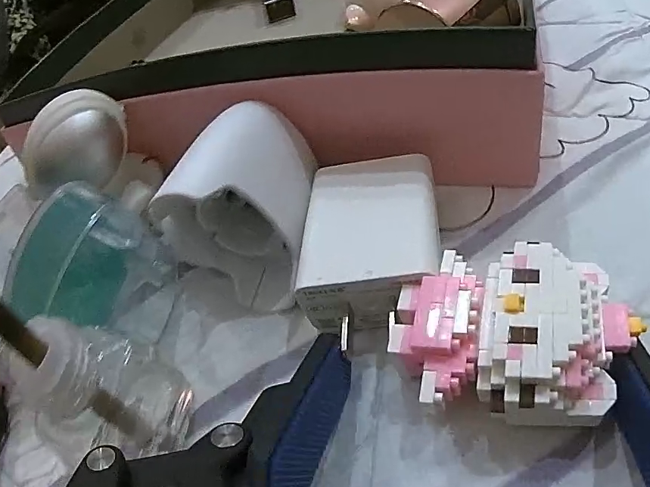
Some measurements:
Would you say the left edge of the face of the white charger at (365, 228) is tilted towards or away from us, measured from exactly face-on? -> away
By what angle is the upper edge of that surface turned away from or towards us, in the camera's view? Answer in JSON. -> {"direction": "away", "degrees": 42}
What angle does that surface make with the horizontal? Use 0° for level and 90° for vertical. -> 1 degree
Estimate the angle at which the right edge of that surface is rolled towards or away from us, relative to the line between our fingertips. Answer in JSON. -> {"direction": "towards", "degrees": 4}
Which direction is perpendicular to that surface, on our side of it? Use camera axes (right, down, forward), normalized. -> [-0.30, -0.63, -0.71]
